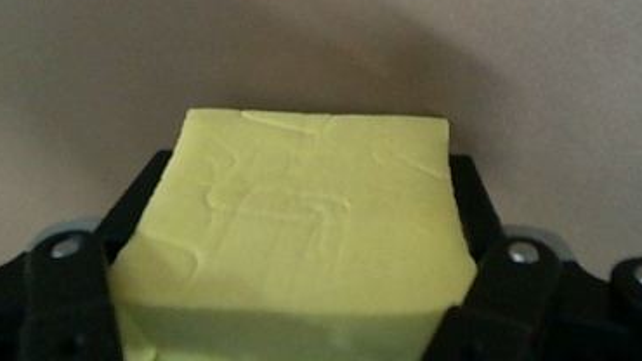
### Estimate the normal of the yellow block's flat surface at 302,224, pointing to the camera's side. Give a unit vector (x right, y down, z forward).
(0.01, -0.79, -0.61)

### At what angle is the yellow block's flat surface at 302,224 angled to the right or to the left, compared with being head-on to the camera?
1° left

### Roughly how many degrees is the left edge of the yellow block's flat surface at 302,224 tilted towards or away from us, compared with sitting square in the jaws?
3° towards

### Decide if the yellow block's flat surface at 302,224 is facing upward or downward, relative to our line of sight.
up

